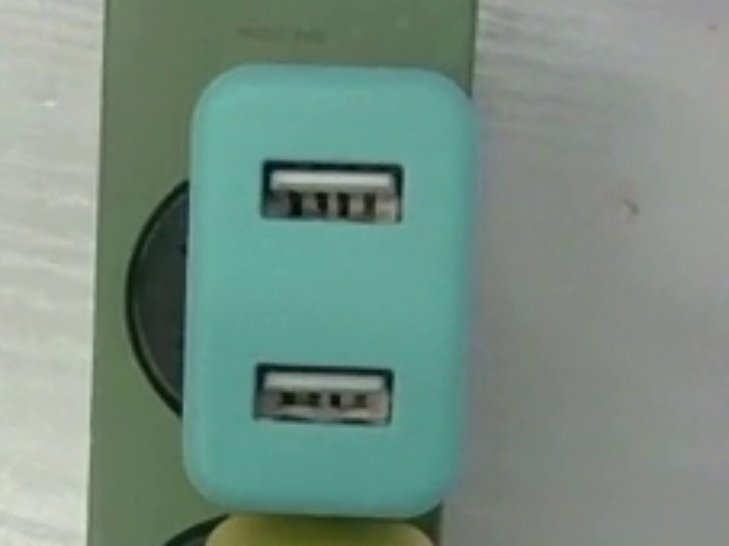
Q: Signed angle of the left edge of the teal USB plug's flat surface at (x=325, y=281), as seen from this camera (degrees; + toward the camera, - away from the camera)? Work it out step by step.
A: Normal (right, down, forward): (-0.01, -0.02, -1.00)
Result: -2
